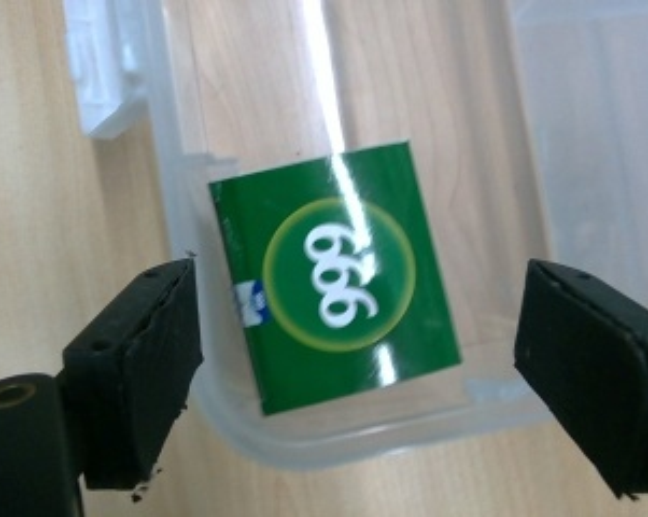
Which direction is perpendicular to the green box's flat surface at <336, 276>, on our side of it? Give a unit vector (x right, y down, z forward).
[0.10, -0.06, -0.99]
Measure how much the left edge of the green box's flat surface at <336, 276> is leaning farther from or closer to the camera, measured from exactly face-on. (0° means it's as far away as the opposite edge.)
closer to the camera by 7 degrees
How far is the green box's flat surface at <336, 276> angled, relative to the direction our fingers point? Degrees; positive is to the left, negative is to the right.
-5
